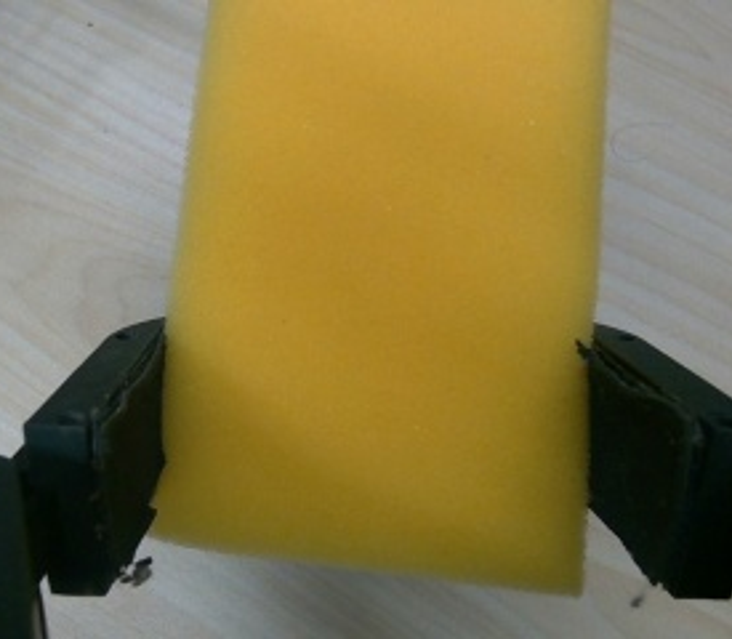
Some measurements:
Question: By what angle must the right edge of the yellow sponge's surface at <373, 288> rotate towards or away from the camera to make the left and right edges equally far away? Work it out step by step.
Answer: Normal (right, down, forward): (0.03, -0.06, -1.00)
Result: Turn it 3 degrees towards the camera

